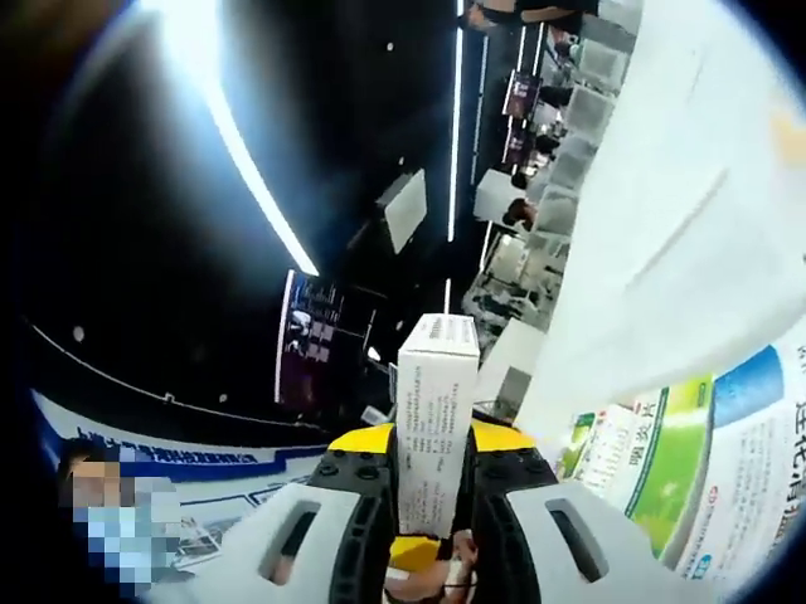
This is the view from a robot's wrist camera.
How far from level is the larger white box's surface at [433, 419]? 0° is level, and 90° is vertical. 78°.
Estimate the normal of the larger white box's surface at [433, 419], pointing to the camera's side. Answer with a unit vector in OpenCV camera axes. [-0.15, 0.06, -0.99]
